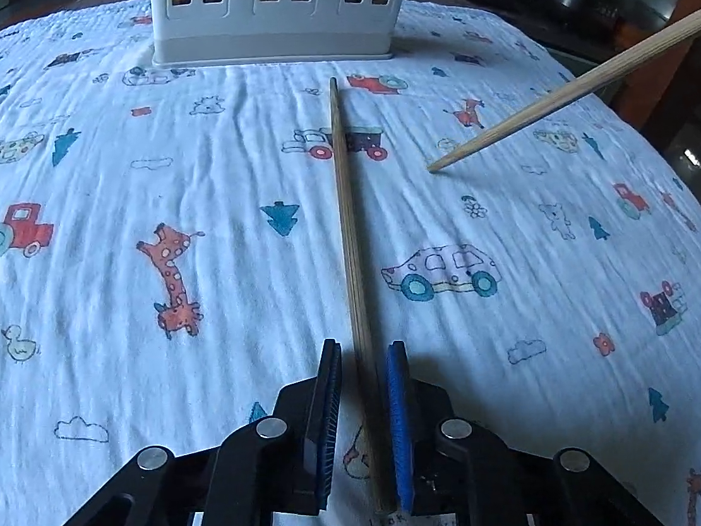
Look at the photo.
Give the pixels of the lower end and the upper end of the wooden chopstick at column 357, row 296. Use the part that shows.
column 386, row 513 and column 331, row 78
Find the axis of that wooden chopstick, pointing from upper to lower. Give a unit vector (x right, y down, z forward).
x=0.10, y=0.82, z=-0.57
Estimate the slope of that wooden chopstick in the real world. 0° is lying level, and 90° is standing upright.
1 degree
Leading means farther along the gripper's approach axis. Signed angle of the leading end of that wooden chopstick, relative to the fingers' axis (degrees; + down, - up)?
-39
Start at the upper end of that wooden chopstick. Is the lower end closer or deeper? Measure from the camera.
Closer
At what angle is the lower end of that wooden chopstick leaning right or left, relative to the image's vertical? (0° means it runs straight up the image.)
Right by 7 degrees
